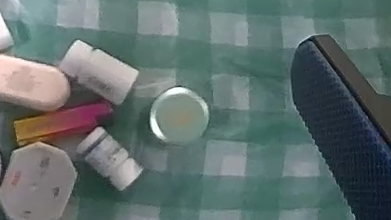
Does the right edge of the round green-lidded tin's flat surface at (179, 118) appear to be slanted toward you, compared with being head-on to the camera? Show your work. Normal (right, down, forward): (0.28, -0.08, -0.96)
Result: no
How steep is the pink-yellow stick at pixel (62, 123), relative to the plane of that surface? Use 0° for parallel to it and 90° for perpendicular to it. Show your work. Ends: right (113, 110); left (11, 135)
Axis, left to right (right, down, forward): (0.92, -0.30, 0.26)
Other normal: (0.28, -0.08, -0.96)
Result: 1°
